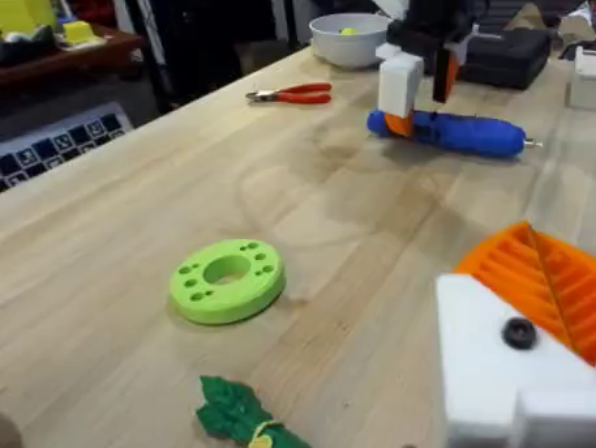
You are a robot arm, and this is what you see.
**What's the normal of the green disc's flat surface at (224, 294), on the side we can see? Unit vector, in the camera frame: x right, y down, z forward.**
(-0.14, -0.80, -0.58)

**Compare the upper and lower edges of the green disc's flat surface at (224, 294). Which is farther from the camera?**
Upper

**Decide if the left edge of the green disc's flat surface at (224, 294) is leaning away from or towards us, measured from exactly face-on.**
Away

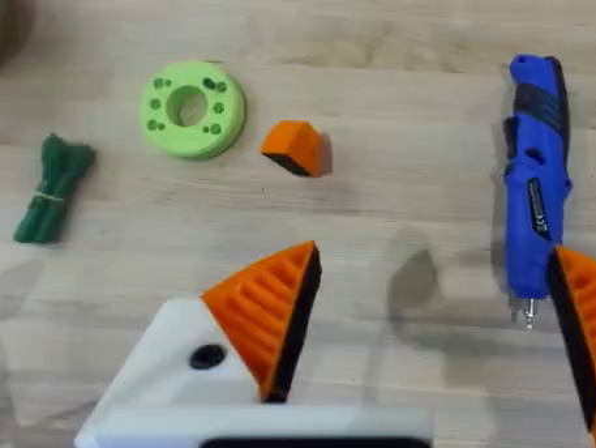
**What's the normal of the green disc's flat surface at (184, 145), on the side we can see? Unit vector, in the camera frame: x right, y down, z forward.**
(-0.29, -0.12, -0.95)

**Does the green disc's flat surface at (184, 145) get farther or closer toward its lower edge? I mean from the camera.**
Closer

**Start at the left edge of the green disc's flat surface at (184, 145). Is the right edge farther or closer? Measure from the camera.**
Closer

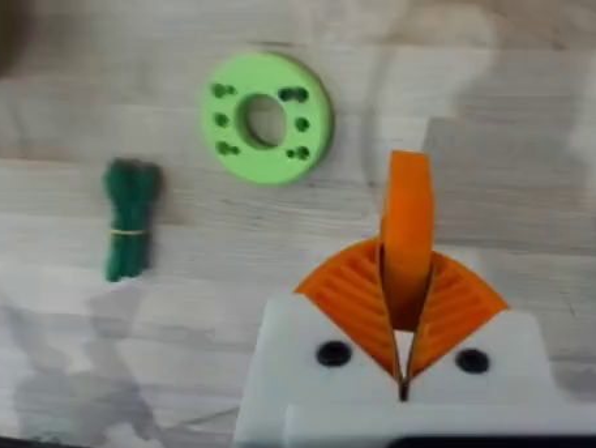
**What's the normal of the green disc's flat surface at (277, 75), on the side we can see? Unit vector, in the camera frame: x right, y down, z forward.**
(-0.30, 0.31, -0.90)

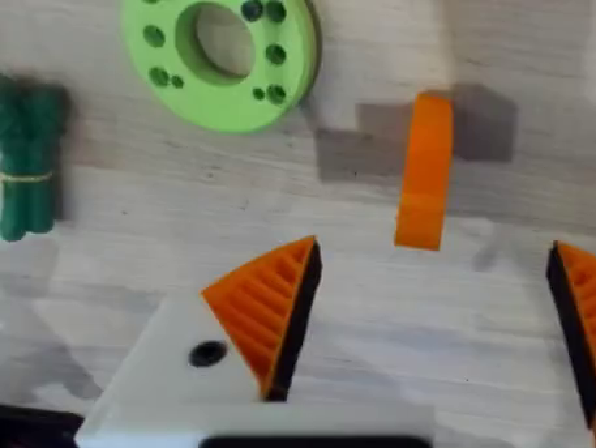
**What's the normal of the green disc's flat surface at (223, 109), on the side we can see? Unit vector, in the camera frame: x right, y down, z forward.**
(-0.25, 0.49, -0.84)

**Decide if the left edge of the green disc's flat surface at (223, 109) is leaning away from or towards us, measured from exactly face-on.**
Away

